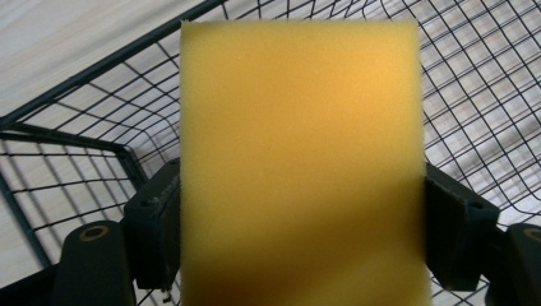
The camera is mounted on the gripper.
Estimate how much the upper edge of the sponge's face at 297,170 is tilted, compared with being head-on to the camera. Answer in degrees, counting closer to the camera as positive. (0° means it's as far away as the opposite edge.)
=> 5
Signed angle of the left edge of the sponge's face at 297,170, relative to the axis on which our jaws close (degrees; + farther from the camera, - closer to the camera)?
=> -3
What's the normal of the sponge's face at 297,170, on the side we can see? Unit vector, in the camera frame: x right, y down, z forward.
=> (0.05, 0.02, -1.00)
